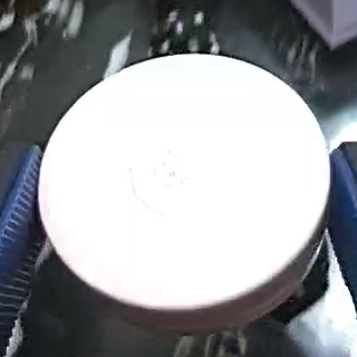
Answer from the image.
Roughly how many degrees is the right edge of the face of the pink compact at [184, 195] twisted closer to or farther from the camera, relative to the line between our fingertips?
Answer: Closer to the camera by 6 degrees.
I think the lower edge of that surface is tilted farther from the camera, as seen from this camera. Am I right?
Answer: Nope.
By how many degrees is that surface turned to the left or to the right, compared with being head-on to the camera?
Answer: To the left by 6 degrees.
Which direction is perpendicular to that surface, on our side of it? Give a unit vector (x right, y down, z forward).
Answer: [-0.11, -0.43, -0.90]
